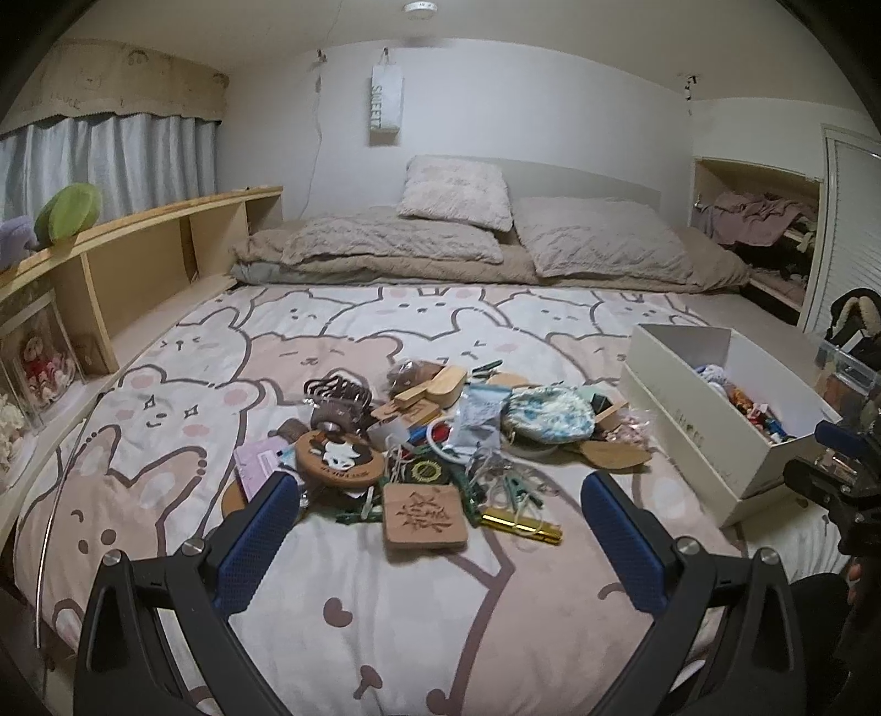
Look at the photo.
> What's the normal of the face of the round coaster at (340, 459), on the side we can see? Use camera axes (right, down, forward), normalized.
(0.33, -0.93, -0.19)
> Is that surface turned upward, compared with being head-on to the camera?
yes
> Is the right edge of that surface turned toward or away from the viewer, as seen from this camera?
away
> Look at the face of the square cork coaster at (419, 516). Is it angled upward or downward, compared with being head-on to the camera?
up
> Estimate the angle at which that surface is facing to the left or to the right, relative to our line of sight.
15 degrees right
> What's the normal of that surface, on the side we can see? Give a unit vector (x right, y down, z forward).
(0.27, -0.80, -0.53)
